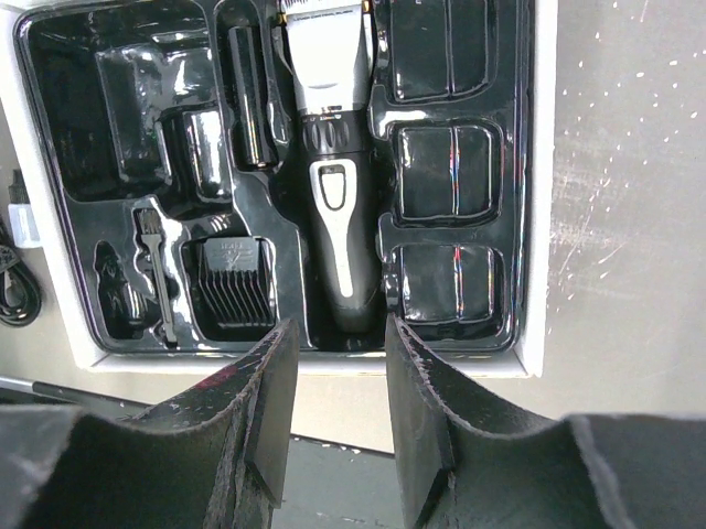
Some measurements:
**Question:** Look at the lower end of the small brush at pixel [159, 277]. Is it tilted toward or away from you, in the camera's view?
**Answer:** away

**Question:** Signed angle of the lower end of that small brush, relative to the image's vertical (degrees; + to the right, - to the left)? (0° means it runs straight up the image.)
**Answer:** 11

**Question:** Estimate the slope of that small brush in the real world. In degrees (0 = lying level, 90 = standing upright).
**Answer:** 0 degrees

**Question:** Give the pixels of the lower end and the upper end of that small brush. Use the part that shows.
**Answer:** [172, 343] and [146, 209]

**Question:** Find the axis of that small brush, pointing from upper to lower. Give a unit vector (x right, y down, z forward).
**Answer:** [0.07, 0.96, 0.26]

